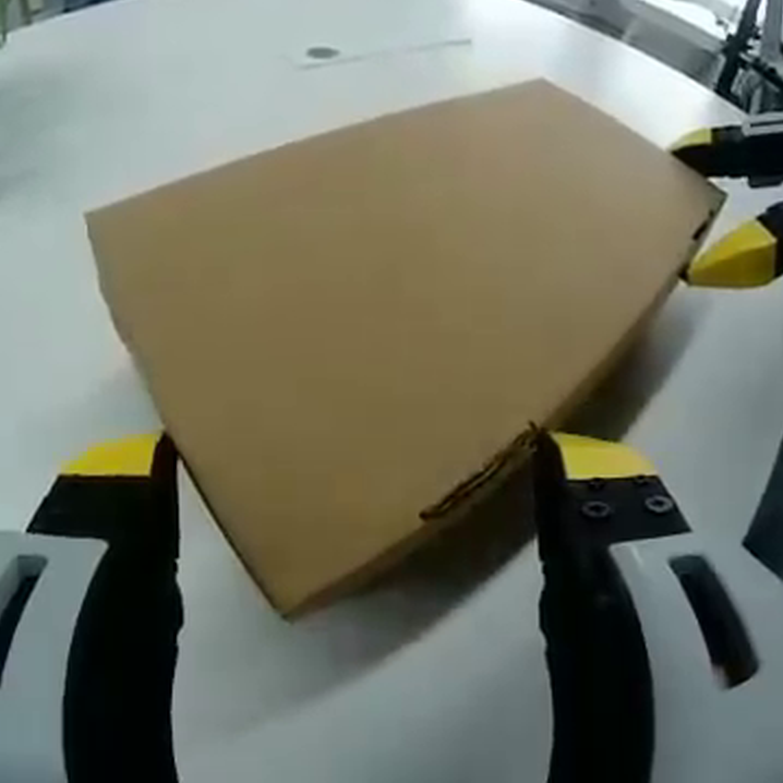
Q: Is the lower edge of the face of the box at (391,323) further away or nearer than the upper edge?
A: Nearer
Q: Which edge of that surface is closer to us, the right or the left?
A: Left
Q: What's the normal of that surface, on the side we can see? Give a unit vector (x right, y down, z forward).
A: x=0.14, y=-0.47, z=-0.87
